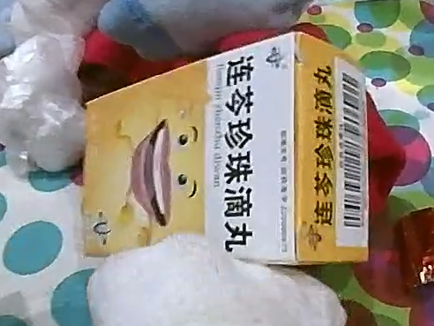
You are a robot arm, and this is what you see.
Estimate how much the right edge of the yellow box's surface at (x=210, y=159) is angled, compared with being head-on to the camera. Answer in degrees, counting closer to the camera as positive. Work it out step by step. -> Normal (right, down, forward): [-0.70, -0.17, -0.70]
Result: 46
